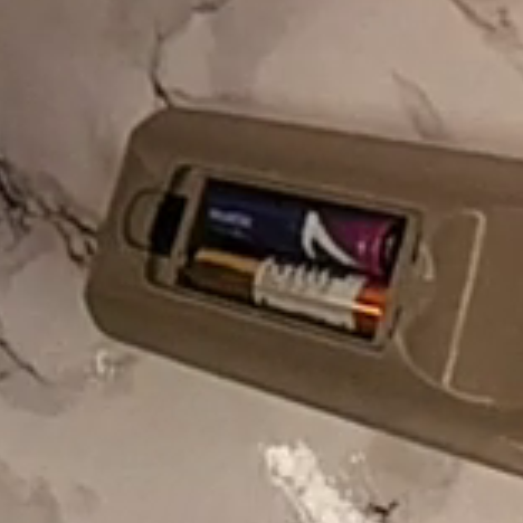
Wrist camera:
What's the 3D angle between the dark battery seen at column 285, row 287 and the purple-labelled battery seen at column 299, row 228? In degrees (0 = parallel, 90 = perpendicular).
3 degrees
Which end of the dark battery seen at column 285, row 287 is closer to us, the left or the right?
right
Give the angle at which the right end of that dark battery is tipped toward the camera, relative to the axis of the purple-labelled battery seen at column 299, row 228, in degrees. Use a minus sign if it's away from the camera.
-3
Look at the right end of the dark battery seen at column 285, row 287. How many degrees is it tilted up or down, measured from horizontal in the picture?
13 degrees down
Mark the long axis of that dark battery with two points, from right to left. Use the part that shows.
column 385, row 311 and column 184, row 263
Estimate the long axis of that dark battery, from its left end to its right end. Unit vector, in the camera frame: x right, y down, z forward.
x=0.78, y=0.18, z=-0.59
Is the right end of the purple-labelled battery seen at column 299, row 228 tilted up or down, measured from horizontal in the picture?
down
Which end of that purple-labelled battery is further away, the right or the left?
left
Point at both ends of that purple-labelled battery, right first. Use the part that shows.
column 398, row 247 and column 200, row 209
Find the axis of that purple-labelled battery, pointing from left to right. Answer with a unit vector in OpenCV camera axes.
x=0.76, y=0.17, z=-0.63
